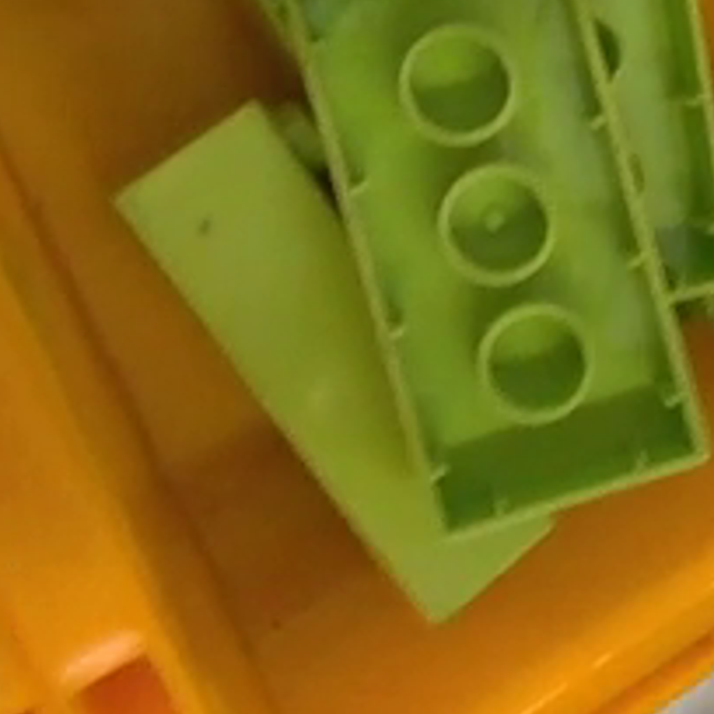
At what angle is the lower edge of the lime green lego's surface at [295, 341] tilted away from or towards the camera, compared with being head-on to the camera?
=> 8° away
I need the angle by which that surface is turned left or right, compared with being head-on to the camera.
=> 10° right
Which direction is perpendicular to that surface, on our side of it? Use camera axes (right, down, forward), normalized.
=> (0.22, 0.15, -0.96)
